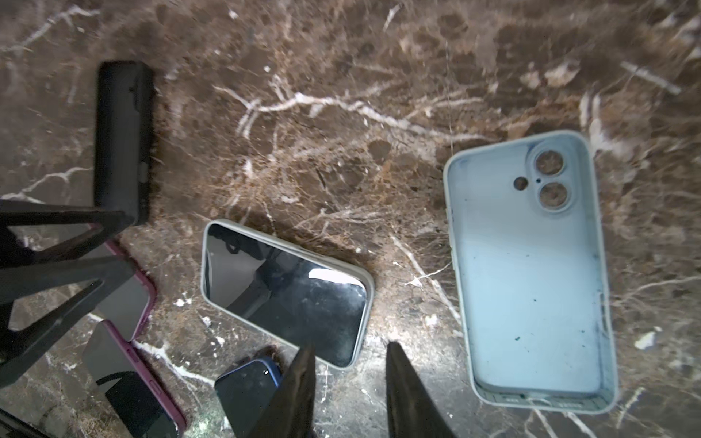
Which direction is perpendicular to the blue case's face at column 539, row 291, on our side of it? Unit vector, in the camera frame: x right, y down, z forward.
x=-0.32, y=0.08, z=-0.94
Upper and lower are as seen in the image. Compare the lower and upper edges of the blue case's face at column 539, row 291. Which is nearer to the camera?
upper
